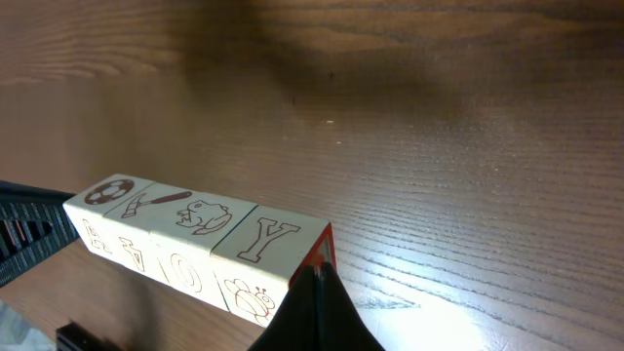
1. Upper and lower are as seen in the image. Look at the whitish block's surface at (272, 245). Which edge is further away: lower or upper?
Upper
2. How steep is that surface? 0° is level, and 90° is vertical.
67°
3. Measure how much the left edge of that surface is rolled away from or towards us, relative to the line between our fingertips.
Away by 4°
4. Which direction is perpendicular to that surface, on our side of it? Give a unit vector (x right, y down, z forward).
x=-0.07, y=-0.86, z=-0.51
